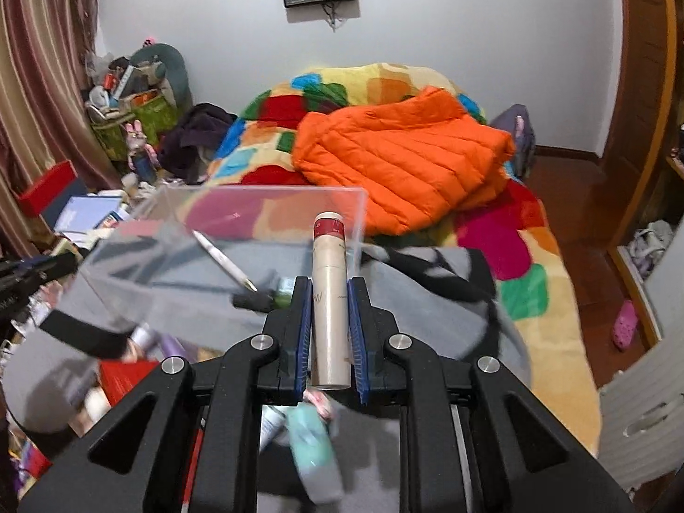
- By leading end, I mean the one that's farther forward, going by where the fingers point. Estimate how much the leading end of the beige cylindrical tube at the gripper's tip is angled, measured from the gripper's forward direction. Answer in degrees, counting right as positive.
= 1
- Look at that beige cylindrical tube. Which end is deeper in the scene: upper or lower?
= upper
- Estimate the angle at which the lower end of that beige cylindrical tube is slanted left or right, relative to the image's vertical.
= 0°
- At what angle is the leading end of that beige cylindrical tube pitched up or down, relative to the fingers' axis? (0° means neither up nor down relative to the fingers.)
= up by 28°
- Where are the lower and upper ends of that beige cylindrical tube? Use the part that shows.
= <331, 389> and <331, 212>
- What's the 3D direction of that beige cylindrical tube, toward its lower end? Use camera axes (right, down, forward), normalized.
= [0.03, 0.78, -0.63]
